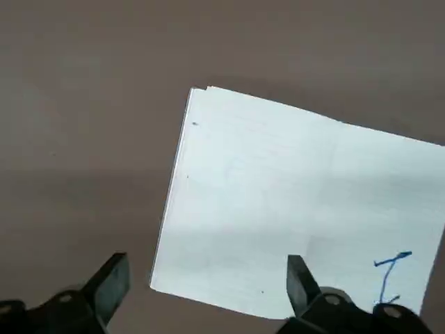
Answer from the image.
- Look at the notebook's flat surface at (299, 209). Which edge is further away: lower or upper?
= the lower edge
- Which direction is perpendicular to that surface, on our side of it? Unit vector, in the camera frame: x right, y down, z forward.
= (-0.01, 0.07, -1.00)
